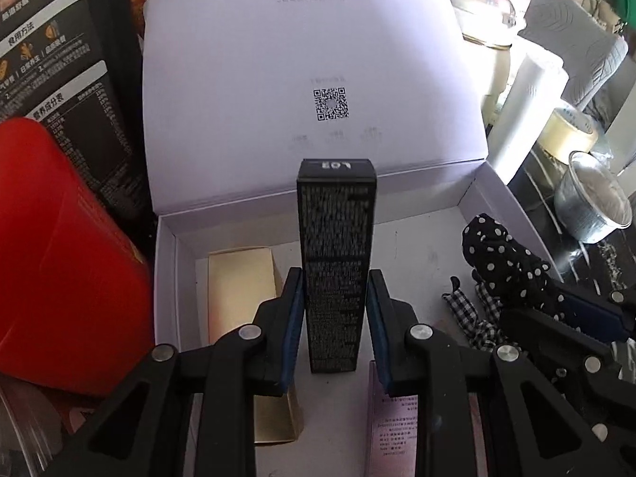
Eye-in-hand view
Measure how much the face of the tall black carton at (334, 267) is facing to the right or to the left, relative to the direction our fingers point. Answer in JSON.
{"direction": "right", "degrees": 1}
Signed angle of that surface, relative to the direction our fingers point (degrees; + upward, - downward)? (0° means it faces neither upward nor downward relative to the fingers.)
-14
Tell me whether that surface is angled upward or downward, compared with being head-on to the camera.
down
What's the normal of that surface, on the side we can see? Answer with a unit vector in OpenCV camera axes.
(-0.01, 0.59, -0.81)
